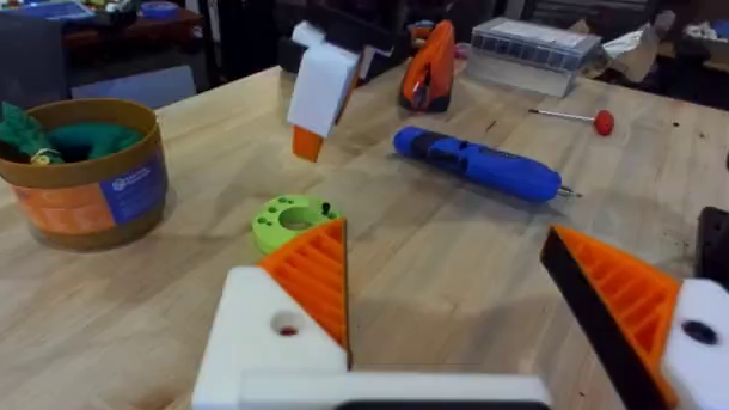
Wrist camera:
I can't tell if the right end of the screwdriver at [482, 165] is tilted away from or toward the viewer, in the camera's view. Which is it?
Toward the viewer.

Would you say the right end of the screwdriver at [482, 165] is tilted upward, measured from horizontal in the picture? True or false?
False.

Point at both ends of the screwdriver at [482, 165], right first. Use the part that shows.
[580, 198] and [395, 135]

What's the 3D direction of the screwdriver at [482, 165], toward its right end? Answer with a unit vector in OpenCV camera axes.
[0.83, 0.36, -0.43]

